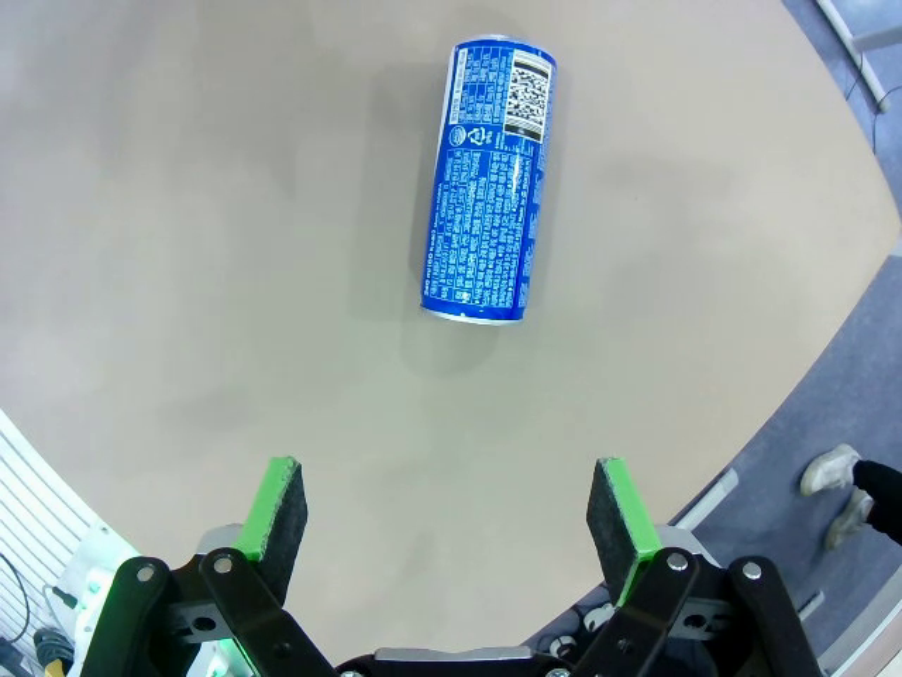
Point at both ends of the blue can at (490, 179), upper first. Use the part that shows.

(502, 36) and (476, 323)

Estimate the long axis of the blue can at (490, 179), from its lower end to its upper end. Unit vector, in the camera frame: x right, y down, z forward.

(0.09, -0.98, -0.20)

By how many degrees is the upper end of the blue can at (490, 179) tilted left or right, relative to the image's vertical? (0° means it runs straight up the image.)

5° right

